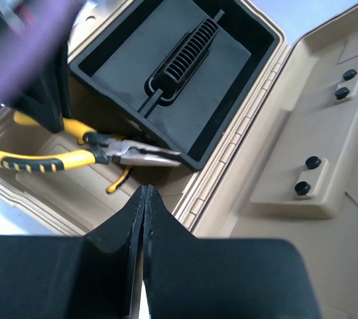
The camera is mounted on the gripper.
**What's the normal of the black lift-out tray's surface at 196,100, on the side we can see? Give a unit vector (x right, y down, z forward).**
(0.40, -0.20, -0.90)

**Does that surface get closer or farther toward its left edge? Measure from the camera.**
closer

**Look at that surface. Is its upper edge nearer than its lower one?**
no

